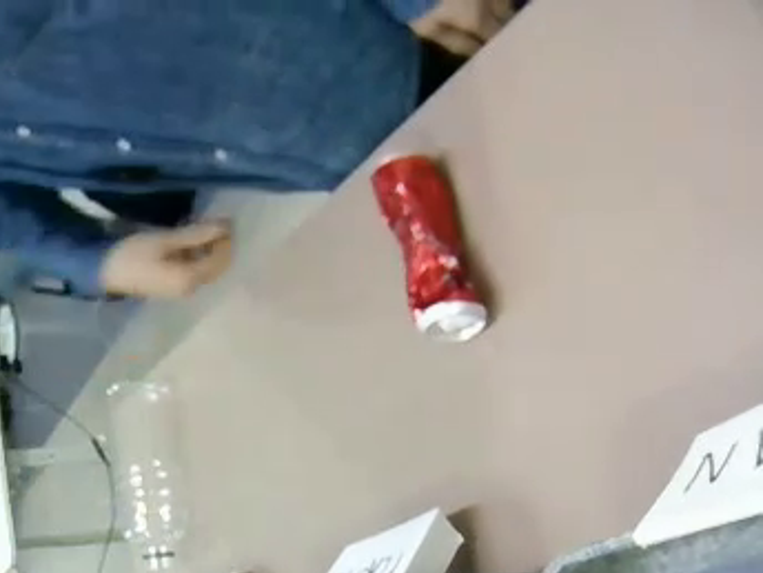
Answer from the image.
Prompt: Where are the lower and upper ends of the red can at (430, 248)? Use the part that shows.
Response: (454, 342) and (401, 155)

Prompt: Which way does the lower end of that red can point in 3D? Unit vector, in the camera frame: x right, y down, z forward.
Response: [0.22, 0.92, -0.33]

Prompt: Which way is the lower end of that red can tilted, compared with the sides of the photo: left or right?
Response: right

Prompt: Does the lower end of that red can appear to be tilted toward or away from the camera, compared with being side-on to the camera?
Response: toward the camera

